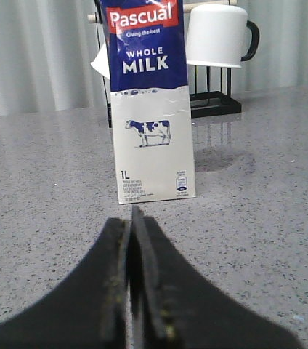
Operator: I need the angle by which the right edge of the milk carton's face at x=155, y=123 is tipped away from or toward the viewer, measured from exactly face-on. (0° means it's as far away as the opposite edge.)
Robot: 6° away from the viewer
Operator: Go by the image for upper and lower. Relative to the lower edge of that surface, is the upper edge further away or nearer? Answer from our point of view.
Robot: nearer
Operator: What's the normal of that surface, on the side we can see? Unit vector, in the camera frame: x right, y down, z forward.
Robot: [0.09, 0.45, -0.89]
